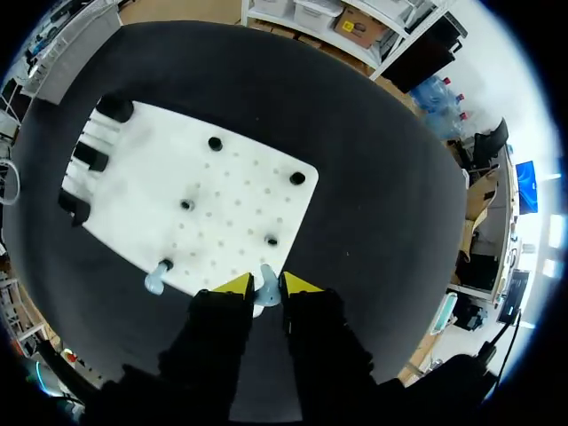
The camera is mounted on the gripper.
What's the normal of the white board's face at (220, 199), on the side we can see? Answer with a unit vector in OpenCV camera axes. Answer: x=0.22, y=0.00, z=-0.98
